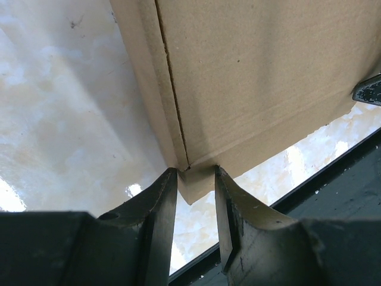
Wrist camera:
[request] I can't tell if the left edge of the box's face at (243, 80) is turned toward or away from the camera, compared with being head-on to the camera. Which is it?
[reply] Toward.
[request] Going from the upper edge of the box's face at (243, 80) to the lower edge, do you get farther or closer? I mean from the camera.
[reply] Farther.
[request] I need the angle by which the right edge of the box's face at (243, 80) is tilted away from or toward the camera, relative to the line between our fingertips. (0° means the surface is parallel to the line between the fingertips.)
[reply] 30 degrees away.
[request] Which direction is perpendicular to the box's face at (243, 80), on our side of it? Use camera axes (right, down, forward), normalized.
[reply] [0.48, 0.57, -0.67]
